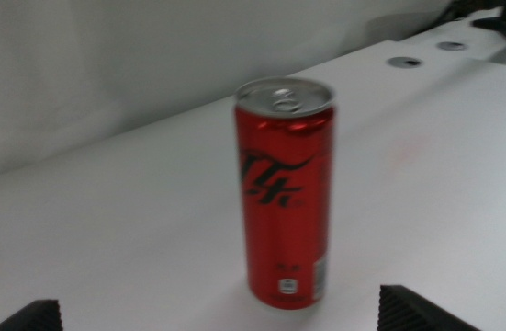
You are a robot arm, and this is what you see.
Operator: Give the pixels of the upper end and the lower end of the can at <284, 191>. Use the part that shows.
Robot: <284, 77> and <284, 308>
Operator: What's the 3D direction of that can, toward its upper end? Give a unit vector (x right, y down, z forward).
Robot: x=-0.04, y=-0.83, z=-0.56
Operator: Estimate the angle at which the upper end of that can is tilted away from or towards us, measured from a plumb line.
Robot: Away from us by 1°
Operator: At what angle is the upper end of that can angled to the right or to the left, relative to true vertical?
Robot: To the right by 2°
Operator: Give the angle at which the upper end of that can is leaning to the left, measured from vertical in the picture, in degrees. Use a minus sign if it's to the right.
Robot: 0
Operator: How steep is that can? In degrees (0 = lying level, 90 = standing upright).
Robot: 88°
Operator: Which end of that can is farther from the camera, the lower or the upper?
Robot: The lower end
